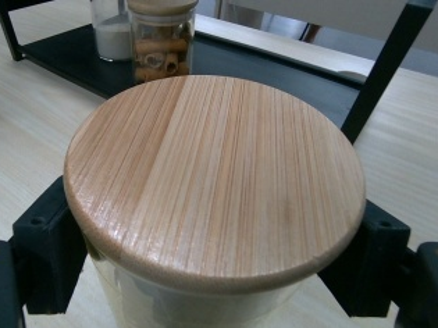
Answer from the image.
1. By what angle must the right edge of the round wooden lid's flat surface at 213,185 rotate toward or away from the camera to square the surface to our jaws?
0 degrees
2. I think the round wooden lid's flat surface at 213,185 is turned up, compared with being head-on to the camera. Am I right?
yes
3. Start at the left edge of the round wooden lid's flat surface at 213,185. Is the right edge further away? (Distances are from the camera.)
yes
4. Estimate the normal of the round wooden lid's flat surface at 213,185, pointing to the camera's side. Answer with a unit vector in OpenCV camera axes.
x=0.13, y=-0.71, z=-0.69
